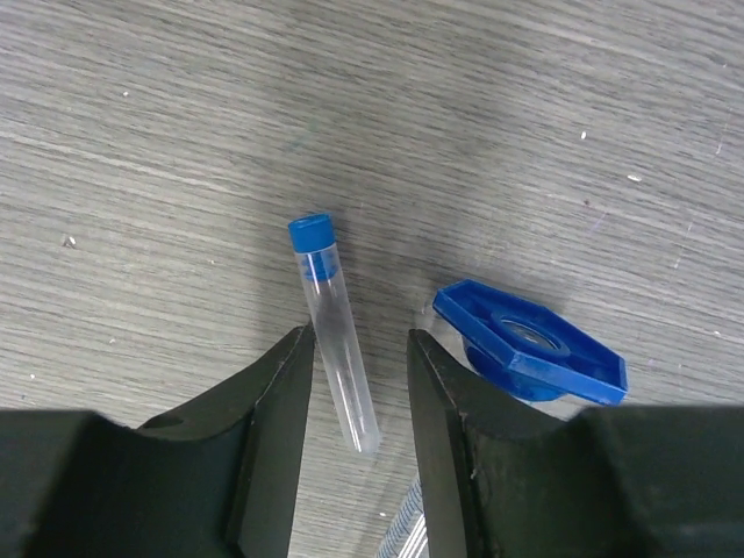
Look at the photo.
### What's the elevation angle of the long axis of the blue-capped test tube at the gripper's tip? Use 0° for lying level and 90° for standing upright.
5 degrees.

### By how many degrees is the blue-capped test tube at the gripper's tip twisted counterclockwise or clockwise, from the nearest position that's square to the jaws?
Counterclockwise by 12 degrees.

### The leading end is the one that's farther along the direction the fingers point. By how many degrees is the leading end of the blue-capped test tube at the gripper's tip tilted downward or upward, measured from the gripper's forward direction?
Upward by 61 degrees.

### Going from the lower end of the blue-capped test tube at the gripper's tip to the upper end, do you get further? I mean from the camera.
No.

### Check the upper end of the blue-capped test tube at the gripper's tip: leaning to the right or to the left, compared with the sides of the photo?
To the left.

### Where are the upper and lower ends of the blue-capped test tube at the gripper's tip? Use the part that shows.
<308, 216> and <365, 455>

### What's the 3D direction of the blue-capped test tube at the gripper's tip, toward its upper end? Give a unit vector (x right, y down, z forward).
(-0.18, -0.92, -0.35)

